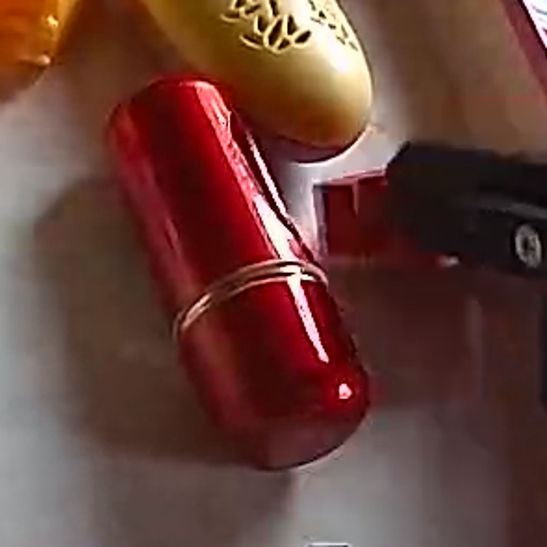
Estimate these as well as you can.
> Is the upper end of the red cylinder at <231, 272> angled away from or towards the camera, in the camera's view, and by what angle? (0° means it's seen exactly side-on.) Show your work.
Ends: upper <144, 88>; lower <317, 457>
Axis, lower to upper (right, down, forward): x=-0.39, y=-0.79, z=0.48
Result: 30 deg away from the camera.
